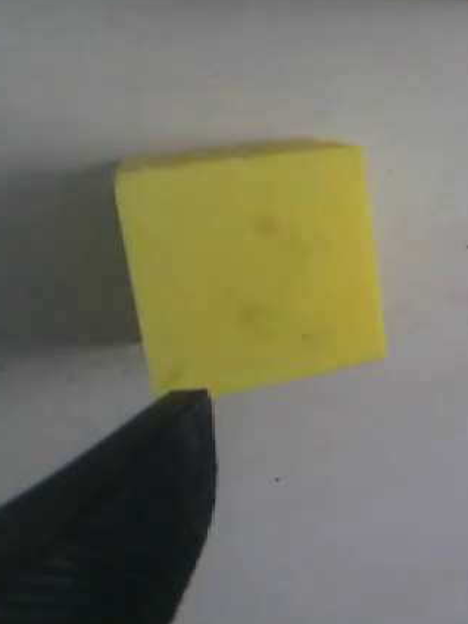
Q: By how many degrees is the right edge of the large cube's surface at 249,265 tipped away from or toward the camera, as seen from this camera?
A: 7 degrees away from the camera
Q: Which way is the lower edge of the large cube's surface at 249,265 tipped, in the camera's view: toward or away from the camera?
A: Away from the camera
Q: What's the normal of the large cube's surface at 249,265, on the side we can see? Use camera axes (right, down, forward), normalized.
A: (0.10, 0.23, -0.97)
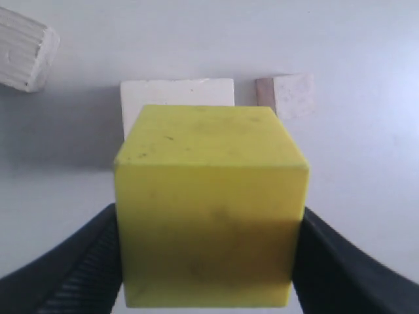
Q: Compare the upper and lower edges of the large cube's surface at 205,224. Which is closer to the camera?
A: The upper edge
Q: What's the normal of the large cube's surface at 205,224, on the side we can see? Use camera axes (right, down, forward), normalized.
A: (0.04, 0.42, -0.91)
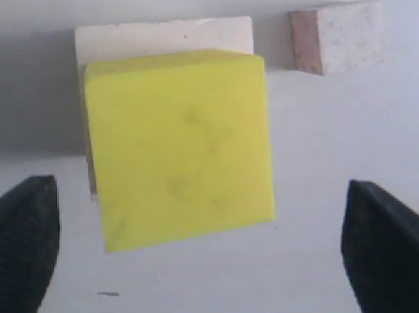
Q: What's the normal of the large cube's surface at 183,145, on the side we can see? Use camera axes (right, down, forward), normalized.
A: (0.22, 0.26, -0.94)
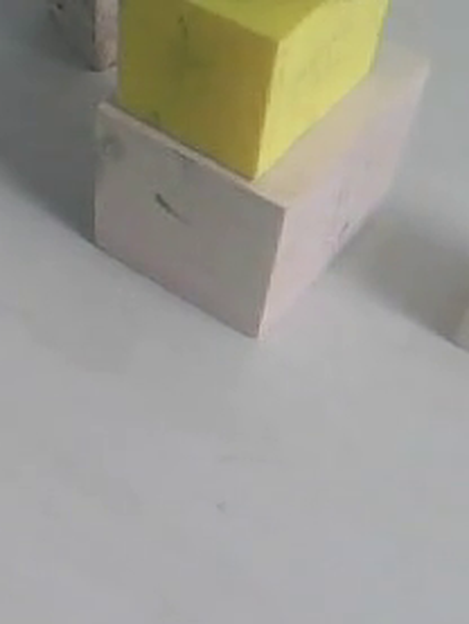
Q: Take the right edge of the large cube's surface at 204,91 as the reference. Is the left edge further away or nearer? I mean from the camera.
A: Further away
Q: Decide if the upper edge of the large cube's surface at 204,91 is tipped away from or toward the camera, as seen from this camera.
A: Toward the camera
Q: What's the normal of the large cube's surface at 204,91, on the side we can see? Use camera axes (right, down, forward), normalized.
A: (-0.56, 0.64, -0.53)
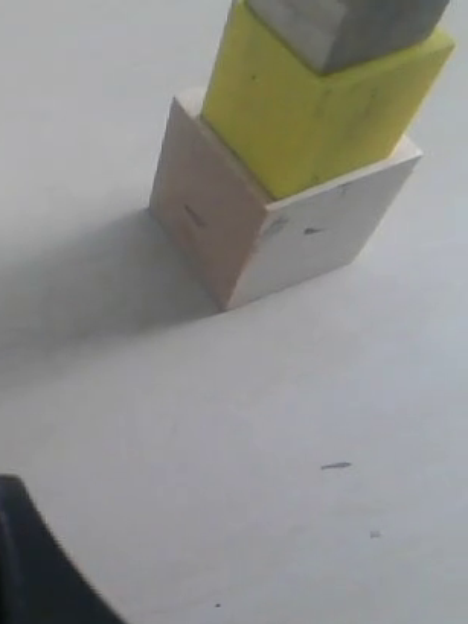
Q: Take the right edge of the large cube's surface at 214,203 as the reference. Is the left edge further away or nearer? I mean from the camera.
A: Further away
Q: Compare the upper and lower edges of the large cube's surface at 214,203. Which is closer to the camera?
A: The upper edge
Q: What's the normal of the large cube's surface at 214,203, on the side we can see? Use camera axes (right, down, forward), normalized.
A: (-0.81, 0.35, -0.47)
